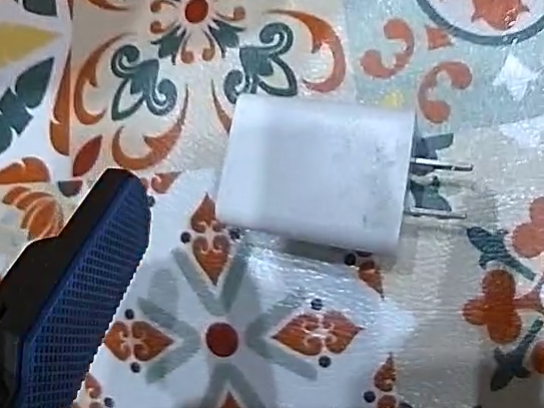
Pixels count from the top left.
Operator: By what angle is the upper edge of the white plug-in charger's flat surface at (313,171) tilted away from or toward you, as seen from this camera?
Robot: 7° away from me.
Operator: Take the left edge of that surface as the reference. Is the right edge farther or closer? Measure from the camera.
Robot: Closer.
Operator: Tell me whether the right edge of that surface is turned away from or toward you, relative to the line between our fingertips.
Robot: Toward me.
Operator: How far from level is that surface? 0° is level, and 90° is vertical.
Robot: 3°.
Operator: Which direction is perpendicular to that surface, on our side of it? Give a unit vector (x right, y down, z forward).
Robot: (-0.27, -0.08, -0.96)
